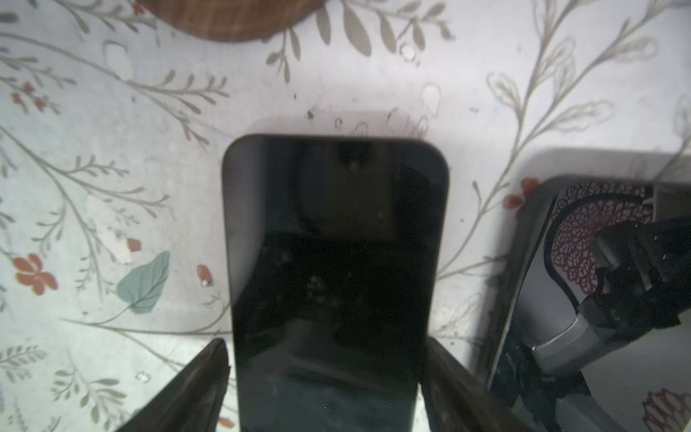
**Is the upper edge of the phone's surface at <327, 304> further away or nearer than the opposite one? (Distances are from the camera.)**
Nearer

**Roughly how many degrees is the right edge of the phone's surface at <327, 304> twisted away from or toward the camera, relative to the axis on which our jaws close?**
Toward by 7 deg

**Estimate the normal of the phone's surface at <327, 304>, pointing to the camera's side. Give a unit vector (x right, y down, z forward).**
[-0.03, 0.26, -0.97]

